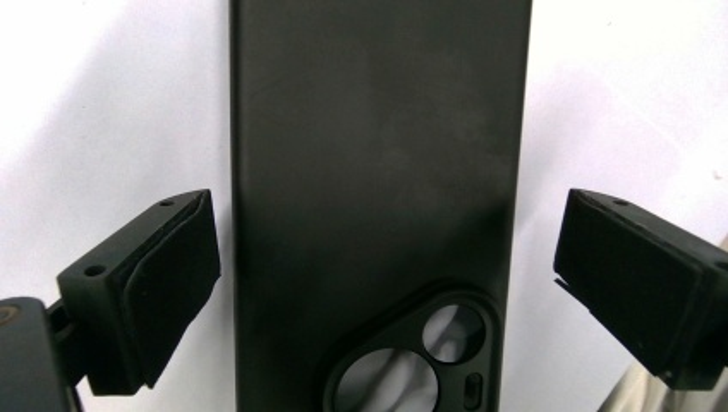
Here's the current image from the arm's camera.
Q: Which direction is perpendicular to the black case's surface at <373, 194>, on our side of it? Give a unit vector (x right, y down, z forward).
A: x=0.15, y=0.12, z=-0.98
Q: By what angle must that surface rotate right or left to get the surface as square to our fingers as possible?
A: turn it left by 9 degrees
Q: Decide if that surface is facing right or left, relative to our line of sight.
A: right
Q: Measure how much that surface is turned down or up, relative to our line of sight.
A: down by 5 degrees
